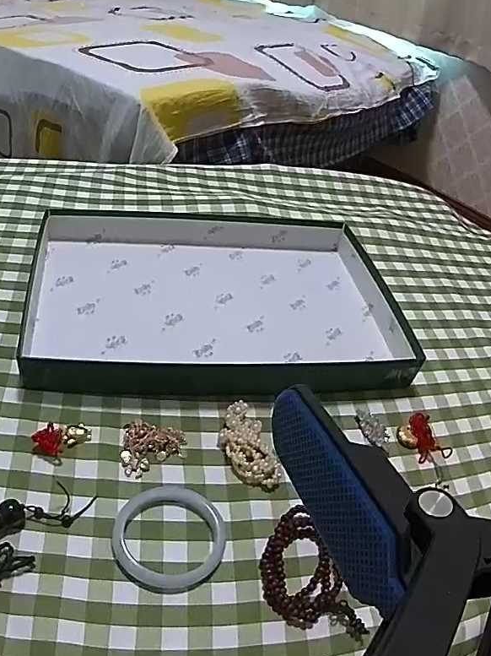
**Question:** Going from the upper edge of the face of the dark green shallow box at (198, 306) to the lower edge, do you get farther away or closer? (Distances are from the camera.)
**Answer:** Closer

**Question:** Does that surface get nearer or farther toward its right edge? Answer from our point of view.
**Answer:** Farther

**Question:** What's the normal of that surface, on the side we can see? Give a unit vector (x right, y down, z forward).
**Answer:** x=0.22, y=-0.72, z=-0.65

